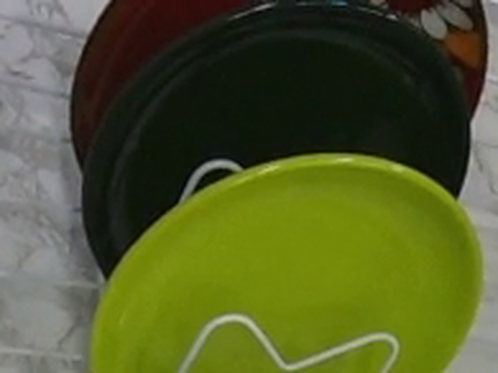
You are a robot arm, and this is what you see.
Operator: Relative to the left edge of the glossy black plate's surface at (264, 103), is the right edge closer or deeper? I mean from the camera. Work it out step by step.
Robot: Normal (right, down, forward): (0.31, 0.60, -0.73)
Result: Deeper
